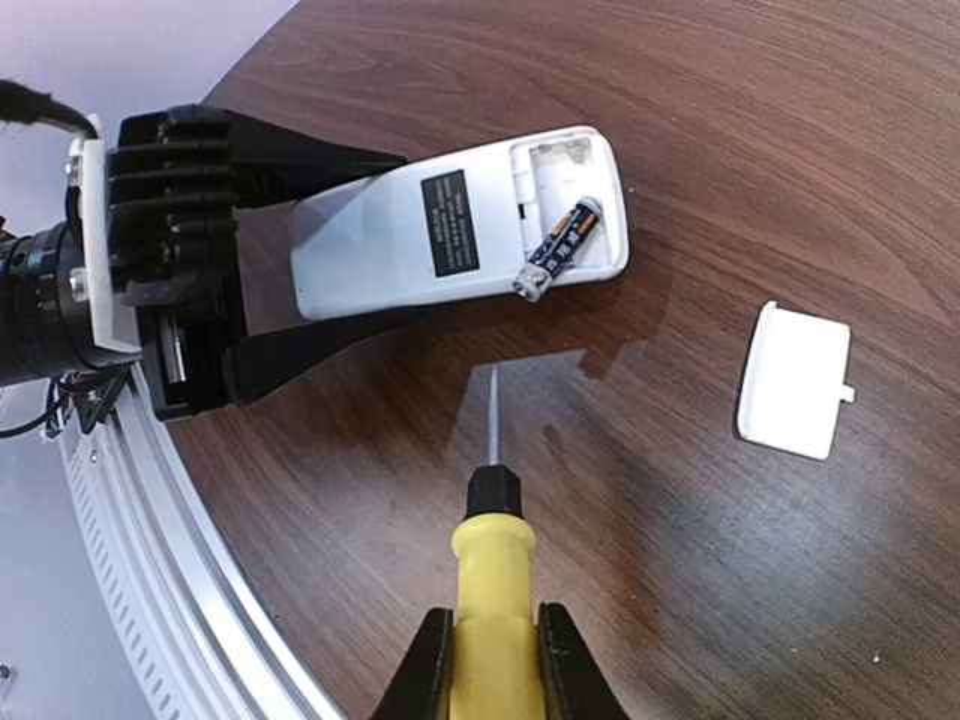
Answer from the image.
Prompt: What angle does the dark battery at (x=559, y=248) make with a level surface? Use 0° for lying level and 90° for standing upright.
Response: 4°

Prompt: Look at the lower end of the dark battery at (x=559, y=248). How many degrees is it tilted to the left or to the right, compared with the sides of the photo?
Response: 39° to the left

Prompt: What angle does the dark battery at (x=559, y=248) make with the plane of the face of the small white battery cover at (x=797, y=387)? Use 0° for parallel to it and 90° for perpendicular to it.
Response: 3°

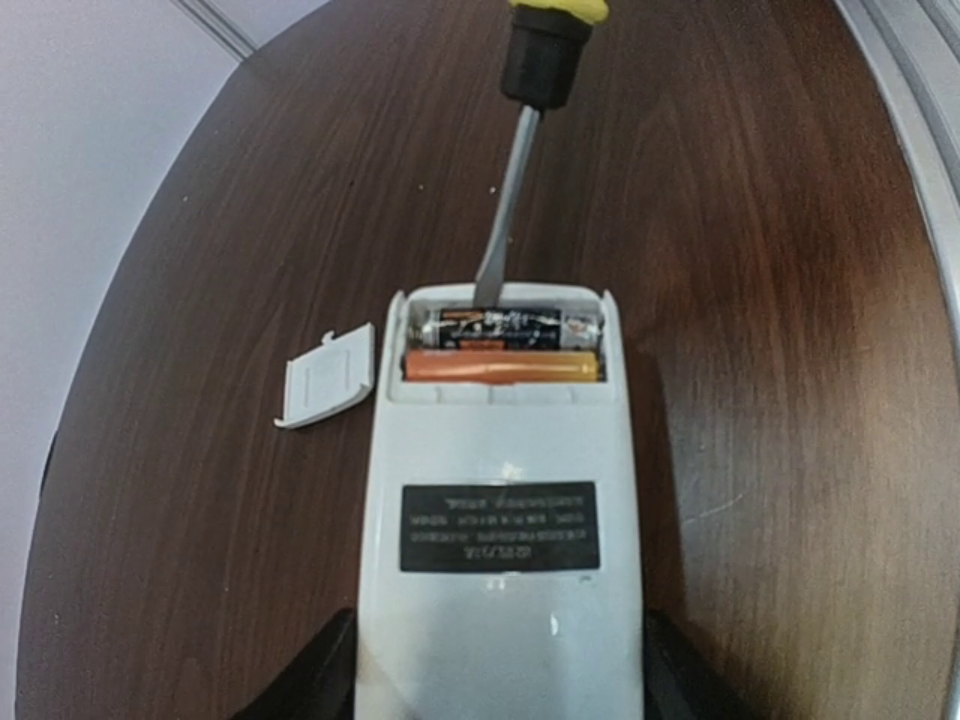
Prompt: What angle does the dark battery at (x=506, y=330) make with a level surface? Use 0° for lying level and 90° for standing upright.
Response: 27°

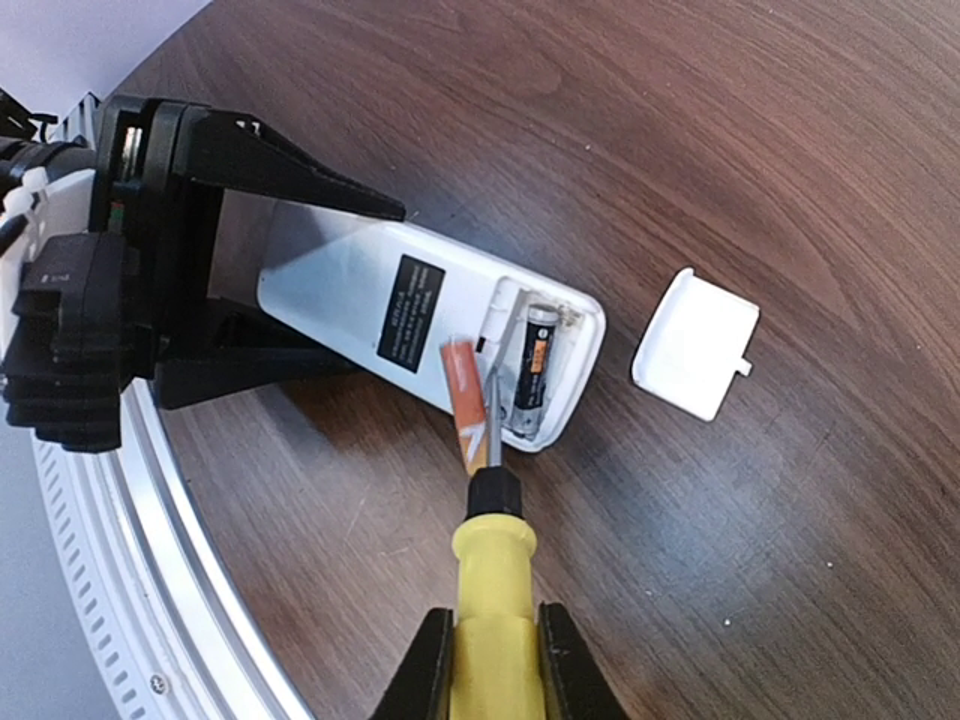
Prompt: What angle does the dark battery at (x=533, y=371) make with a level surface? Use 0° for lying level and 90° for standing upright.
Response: 30°

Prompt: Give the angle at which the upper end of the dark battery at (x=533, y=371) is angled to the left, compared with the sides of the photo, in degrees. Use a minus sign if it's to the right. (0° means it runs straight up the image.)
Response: -10

